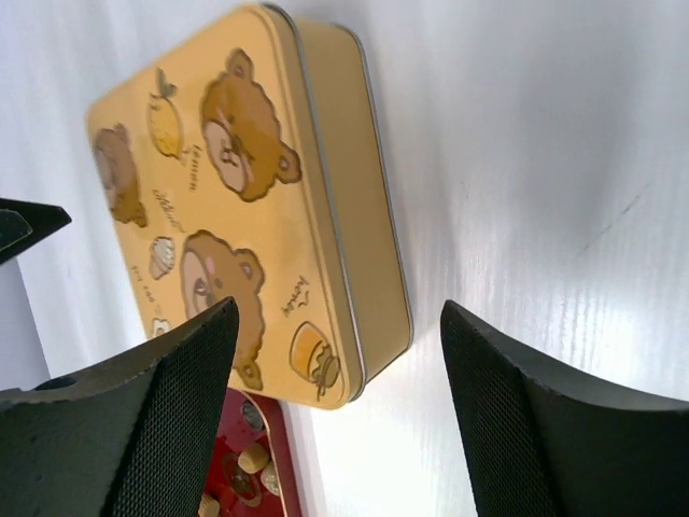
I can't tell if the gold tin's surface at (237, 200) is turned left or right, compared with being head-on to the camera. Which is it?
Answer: Left.
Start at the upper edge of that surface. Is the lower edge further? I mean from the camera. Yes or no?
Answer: Yes.
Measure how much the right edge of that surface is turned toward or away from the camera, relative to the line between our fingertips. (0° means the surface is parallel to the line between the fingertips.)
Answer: 36 degrees toward the camera.
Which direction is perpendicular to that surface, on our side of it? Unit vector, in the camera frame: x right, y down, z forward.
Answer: x=-0.59, y=0.26, z=-0.77
